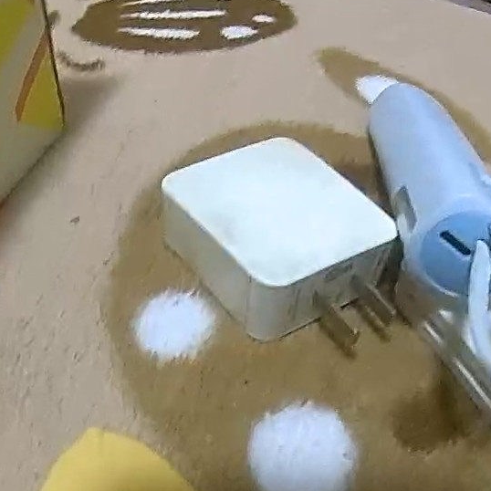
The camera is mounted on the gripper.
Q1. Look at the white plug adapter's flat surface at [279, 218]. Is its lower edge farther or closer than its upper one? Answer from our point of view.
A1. Closer.

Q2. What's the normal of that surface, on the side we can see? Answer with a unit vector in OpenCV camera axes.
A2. [0.04, -0.70, -0.72]

